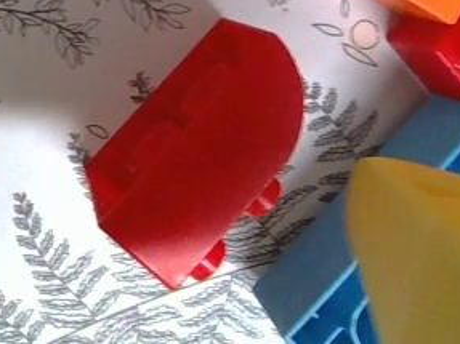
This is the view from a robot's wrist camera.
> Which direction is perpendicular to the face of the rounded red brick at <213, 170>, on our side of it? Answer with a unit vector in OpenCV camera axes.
x=0.21, y=0.22, z=-0.95
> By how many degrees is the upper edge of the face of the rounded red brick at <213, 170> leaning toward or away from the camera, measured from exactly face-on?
13° toward the camera
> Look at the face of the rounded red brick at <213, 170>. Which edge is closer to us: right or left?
The left edge
